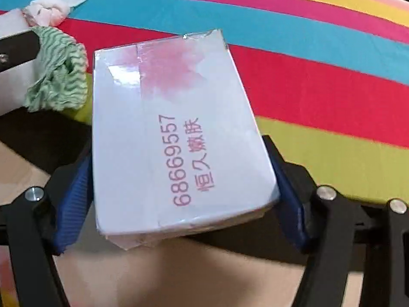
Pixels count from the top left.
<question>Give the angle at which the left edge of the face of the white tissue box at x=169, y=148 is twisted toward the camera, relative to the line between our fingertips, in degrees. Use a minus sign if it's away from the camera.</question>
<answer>-2</answer>
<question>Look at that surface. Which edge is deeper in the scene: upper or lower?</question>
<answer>upper</answer>
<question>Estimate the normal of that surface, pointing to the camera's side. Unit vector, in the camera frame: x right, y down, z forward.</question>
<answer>(0.04, -0.36, -0.93)</answer>
